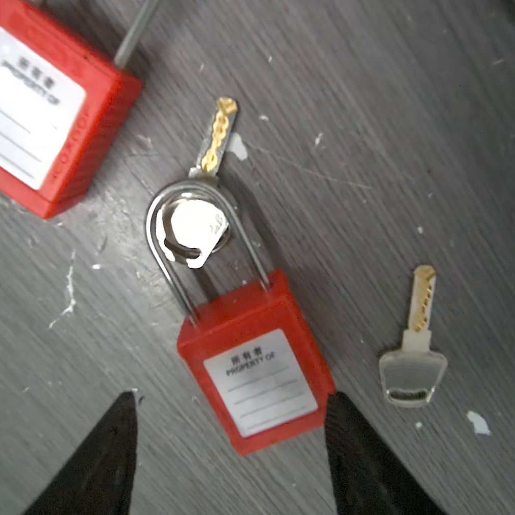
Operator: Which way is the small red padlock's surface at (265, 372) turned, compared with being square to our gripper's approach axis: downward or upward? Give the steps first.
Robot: Normal (right, down, forward): x=0.01, y=0.36, z=-0.93
Fingers: x=-0.07, y=-0.56, z=0.83
Result: Up
